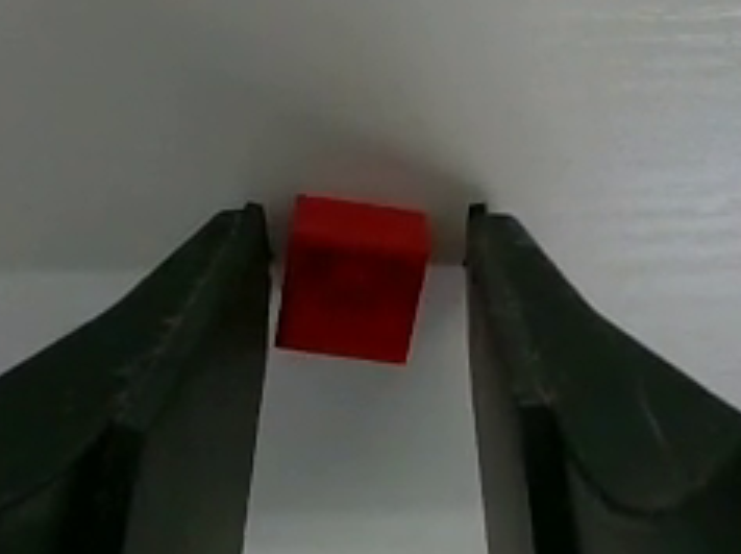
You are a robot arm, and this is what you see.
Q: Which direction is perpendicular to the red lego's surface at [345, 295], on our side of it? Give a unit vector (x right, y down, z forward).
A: (-0.04, 0.53, -0.84)
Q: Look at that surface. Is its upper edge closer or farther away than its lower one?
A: closer
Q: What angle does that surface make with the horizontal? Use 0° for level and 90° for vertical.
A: 3 deg
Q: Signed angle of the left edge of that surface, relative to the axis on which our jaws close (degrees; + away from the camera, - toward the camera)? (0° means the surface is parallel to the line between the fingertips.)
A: 1
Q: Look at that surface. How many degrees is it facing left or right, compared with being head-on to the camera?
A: 4 deg left
